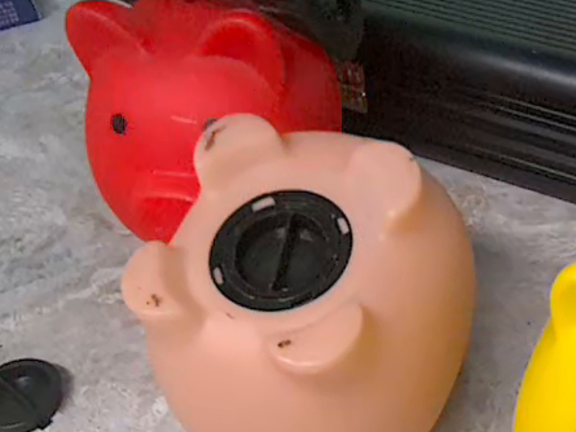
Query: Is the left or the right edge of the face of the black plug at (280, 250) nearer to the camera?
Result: Right.
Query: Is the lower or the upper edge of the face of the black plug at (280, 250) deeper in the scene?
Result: Upper.
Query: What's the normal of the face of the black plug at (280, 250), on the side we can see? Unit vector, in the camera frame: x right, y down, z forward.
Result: (-0.17, -0.63, -0.76)
